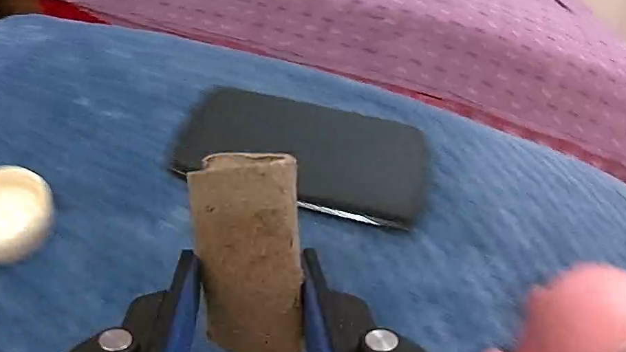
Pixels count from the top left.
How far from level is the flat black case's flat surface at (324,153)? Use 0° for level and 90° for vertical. 11°
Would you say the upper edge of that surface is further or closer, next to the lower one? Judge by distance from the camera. further
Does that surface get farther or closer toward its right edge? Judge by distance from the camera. farther
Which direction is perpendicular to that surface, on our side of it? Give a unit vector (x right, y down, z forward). [0.10, -0.64, -0.76]
